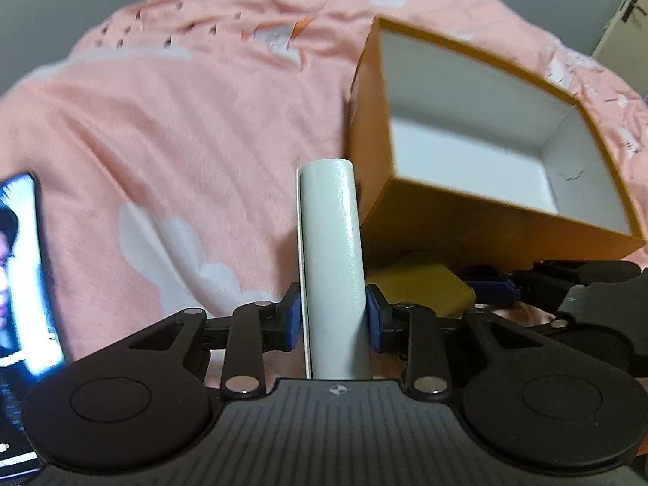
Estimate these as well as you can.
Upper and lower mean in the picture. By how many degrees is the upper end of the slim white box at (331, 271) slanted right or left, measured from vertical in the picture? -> 4° left.
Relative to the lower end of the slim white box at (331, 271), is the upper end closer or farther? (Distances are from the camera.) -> Farther.
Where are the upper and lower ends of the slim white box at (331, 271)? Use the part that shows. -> (323, 159) and (339, 382)
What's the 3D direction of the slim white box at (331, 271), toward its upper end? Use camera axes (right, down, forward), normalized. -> (-0.06, -0.96, 0.28)
